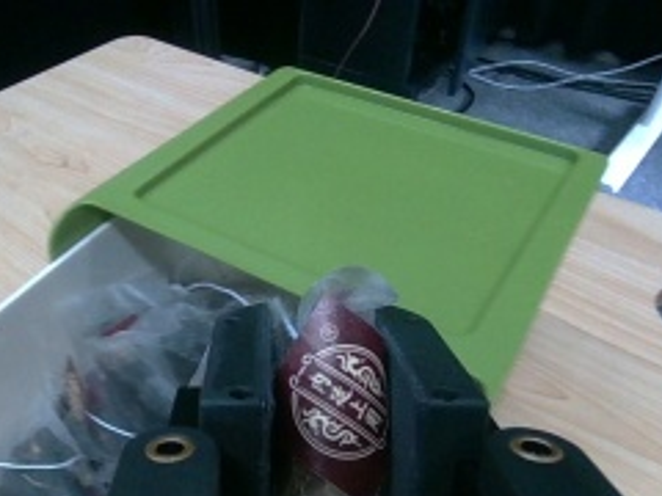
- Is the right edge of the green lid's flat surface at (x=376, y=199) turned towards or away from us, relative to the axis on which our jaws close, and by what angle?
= towards by 1 degree
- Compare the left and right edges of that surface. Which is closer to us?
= left
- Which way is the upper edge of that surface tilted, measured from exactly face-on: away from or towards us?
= away
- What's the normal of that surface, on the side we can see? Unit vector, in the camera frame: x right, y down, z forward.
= [0.07, -0.79, -0.61]
